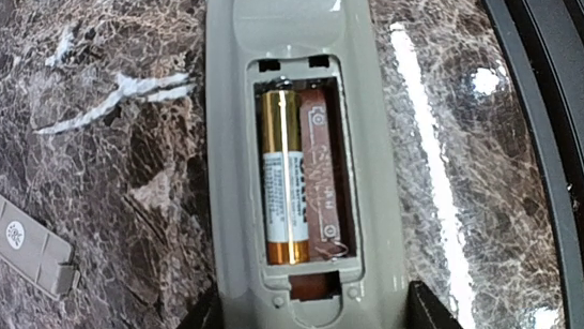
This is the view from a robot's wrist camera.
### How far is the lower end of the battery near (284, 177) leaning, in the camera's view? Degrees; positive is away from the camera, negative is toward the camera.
-4

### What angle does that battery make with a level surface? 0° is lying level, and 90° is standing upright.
3 deg.

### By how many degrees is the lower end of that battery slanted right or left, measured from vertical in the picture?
3 deg right.

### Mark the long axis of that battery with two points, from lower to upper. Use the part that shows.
(289, 264) and (279, 90)

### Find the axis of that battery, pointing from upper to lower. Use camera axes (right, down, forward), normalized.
[0.06, 0.99, -0.10]

